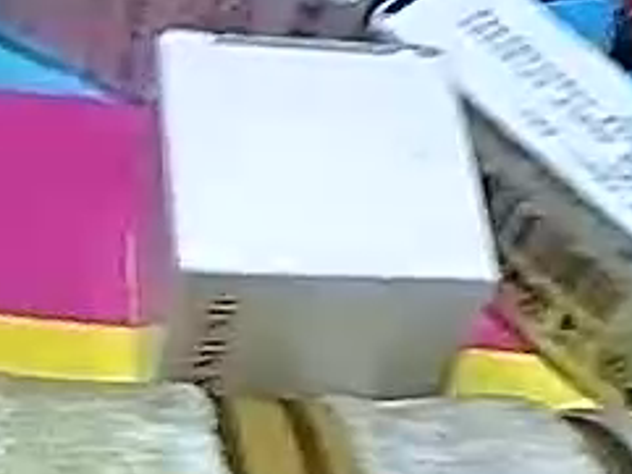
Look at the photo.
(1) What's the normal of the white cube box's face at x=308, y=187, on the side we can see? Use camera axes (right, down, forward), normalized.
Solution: (0.21, -0.59, -0.78)
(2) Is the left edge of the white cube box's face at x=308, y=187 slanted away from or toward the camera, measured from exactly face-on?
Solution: toward
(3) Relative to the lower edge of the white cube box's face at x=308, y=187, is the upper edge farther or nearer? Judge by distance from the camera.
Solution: farther
